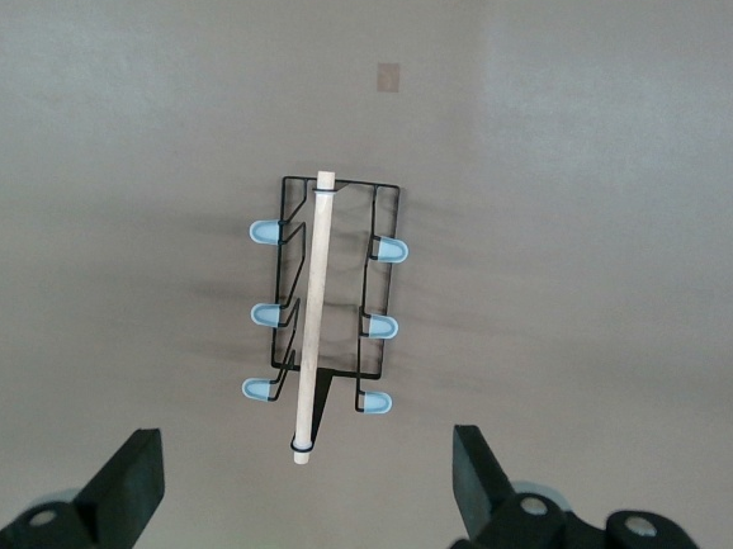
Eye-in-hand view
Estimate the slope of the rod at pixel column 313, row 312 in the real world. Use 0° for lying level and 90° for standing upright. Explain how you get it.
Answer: Ends: upper column 326, row 171; lower column 300, row 463
Axis, lower to upper (right, down, forward): [0.10, -0.98, -0.18]
Up: [-0.04, 0.23, -0.97]
Result: 3 degrees
